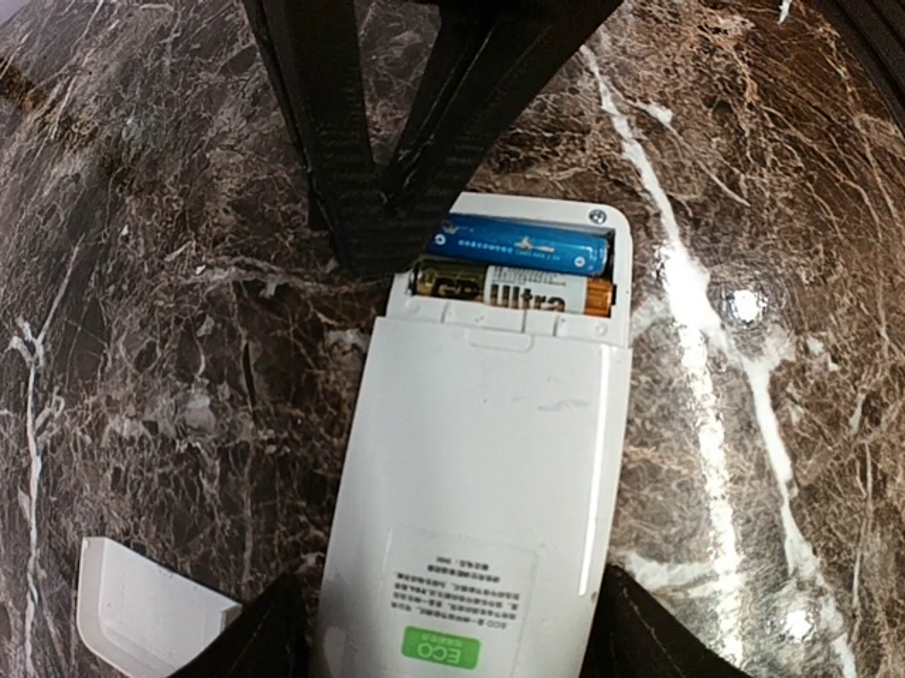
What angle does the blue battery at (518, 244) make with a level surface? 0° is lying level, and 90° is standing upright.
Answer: 0 degrees
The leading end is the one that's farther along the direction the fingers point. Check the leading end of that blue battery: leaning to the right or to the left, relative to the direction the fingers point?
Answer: to the left
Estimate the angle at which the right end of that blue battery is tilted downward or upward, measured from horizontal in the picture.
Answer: 8 degrees downward
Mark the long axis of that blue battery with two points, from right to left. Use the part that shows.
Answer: (607, 259) and (428, 232)
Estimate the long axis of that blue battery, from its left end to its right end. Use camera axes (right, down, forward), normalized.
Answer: (0.97, 0.17, -0.19)
